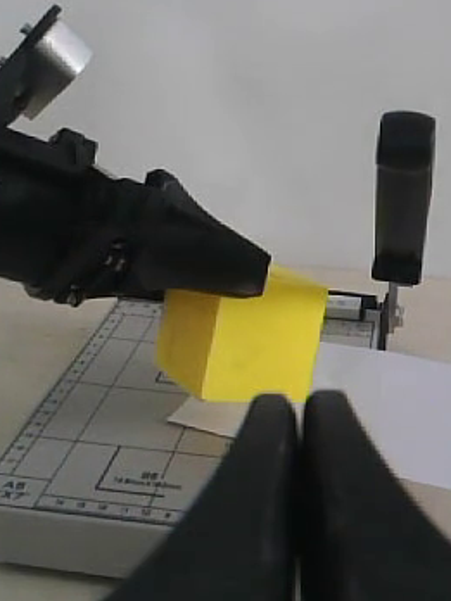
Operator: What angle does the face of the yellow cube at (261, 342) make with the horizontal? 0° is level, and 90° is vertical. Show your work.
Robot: Normal (right, down, forward): [0.34, 0.20, -0.92]
Up: [-0.02, -0.89, -0.46]
Result: 76°
